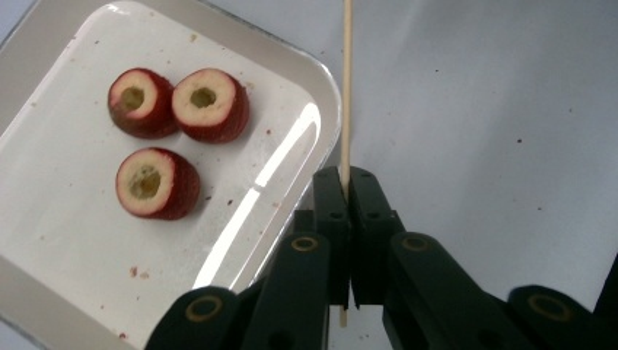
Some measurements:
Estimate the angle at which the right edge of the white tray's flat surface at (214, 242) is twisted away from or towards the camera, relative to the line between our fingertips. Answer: 3 degrees towards
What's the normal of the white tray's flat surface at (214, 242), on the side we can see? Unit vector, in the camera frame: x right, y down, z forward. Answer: (-0.06, -0.15, -0.99)
